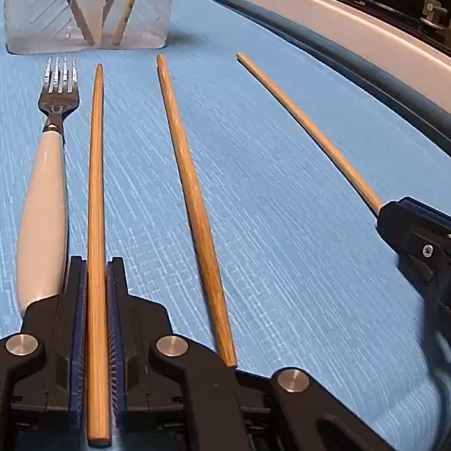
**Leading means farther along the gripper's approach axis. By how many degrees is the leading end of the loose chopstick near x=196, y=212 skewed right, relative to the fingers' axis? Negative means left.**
3

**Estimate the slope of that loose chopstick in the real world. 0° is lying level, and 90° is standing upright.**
1 degree.

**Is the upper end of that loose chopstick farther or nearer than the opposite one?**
Farther.

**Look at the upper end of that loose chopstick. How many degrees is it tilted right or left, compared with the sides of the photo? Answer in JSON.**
{"direction": "left", "degrees": 13}

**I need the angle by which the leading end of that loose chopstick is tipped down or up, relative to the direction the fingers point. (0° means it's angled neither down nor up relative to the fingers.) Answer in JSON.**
{"direction": "up", "degrees": 21}

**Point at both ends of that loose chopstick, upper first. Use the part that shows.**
x=156, y=56 and x=227, y=369

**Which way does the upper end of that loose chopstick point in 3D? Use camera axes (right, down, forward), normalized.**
x=-0.21, y=-0.69, z=0.69

